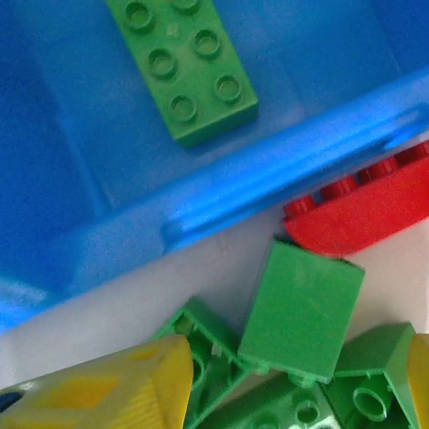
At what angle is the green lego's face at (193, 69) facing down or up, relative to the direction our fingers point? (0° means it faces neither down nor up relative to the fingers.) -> up by 22 degrees
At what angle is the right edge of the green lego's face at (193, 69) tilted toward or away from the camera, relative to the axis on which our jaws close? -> away by 7 degrees
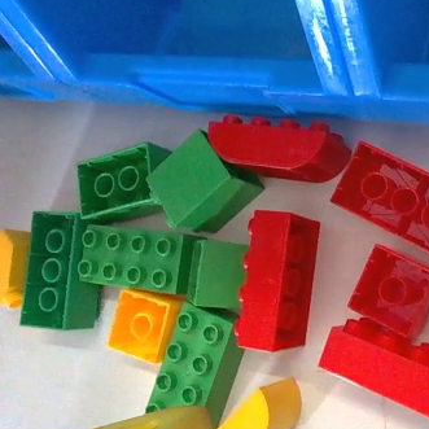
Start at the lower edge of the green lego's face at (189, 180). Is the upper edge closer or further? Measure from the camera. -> further
